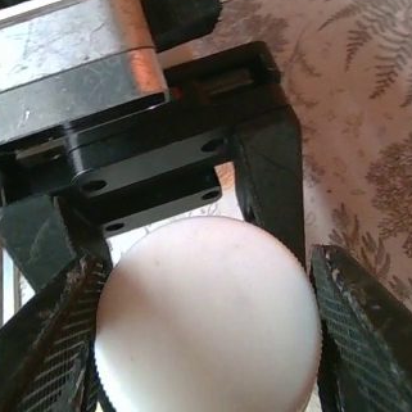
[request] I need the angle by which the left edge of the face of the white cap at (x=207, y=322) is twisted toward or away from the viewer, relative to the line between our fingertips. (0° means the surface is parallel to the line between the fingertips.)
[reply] 0 degrees
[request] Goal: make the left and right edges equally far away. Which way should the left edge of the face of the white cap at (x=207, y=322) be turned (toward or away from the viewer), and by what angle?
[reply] 0 degrees
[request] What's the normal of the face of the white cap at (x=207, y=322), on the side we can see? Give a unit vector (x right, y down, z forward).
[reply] (0.00, -0.21, -0.98)
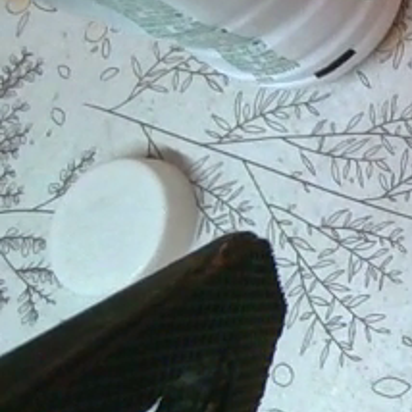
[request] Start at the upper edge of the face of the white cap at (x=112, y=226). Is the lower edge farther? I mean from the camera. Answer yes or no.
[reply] no
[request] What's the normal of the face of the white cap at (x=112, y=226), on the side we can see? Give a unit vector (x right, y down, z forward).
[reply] (-0.58, -0.12, -0.81)
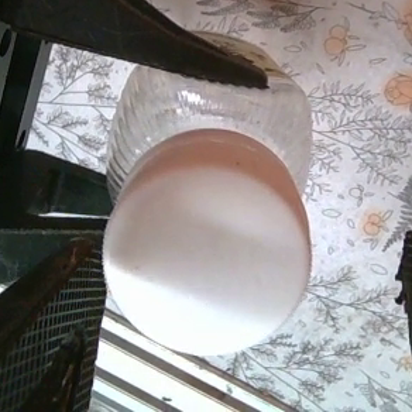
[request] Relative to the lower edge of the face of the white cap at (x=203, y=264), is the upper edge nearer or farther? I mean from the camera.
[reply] nearer
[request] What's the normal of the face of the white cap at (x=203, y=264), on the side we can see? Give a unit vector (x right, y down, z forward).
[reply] (-0.02, 0.34, -0.94)
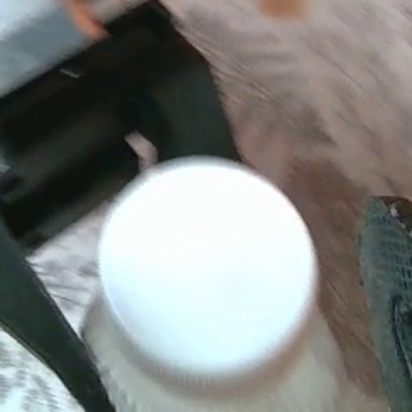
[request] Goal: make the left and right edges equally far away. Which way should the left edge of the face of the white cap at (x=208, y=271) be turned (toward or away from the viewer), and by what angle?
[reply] 0 degrees
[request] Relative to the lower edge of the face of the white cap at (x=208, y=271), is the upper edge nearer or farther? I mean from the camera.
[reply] farther
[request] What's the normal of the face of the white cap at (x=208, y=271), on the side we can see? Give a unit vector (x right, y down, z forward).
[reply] (-0.01, -0.40, -0.92)
